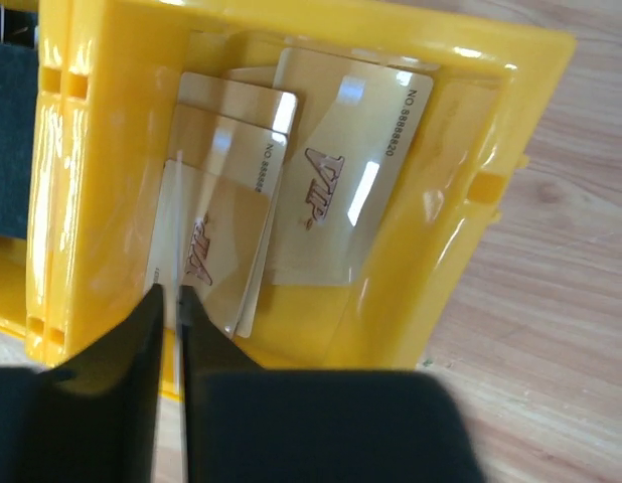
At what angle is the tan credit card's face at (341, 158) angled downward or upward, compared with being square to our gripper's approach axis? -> 31 degrees up
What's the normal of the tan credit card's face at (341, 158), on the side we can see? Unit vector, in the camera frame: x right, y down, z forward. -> x=-0.05, y=0.31, z=-0.95
